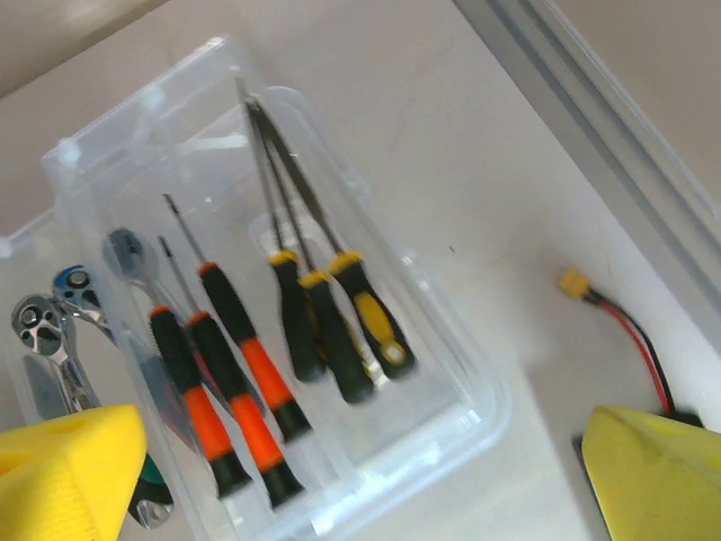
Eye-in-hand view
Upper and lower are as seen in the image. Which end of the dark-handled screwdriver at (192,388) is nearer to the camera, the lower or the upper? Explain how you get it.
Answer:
Ends: upper (149,290); lower (236,490)
Axis, lower to upper (right, down, forward): x=-0.51, y=-0.79, z=0.34
Result: The lower end
